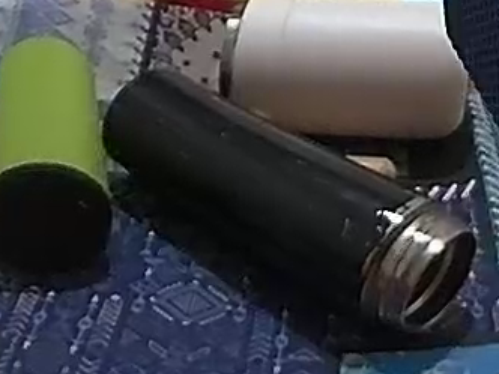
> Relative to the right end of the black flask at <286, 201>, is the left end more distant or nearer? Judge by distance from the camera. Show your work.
Ends: left <112, 99>; right <464, 291>
Axis, right to left (right, down, forward): [-0.69, -0.43, 0.59]
Result: More distant
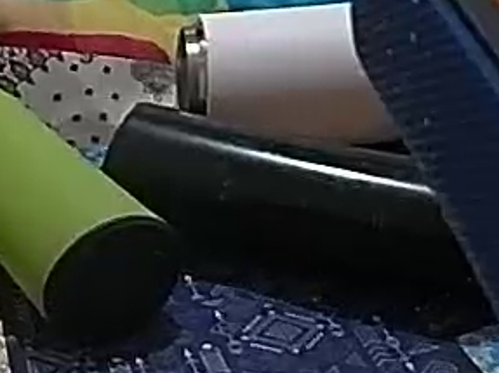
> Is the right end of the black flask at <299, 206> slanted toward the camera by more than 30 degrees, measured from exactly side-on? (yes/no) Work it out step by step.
Ends: right <488, 262>; left <112, 140>
Axis, left to right (right, down, forward): [0.89, 0.34, -0.29]
Result: No
